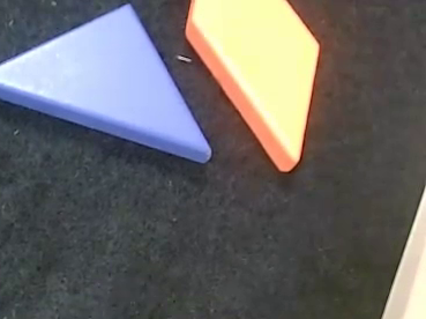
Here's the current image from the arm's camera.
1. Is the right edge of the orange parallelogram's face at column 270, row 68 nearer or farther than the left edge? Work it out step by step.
Normal (right, down, forward): x=0.24, y=-0.29, z=-0.93
Result: Farther
